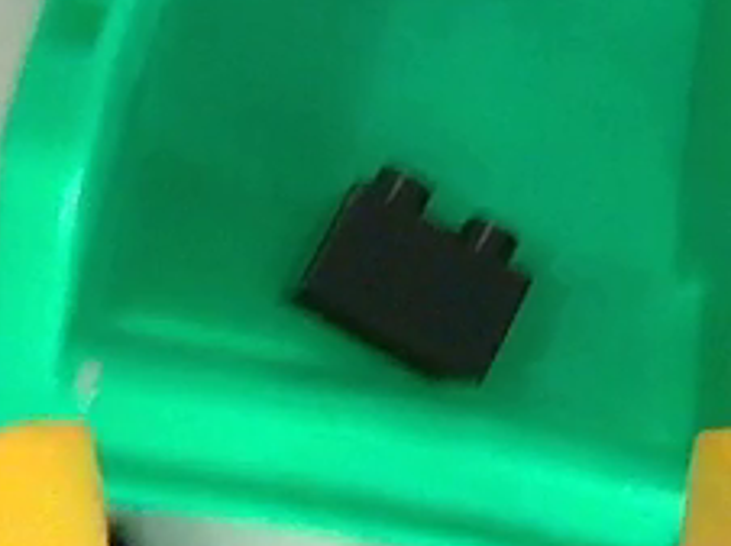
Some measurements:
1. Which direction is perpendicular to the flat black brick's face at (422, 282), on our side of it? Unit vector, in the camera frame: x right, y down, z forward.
[0.16, -0.10, -0.98]
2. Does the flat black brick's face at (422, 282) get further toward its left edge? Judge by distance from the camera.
nope
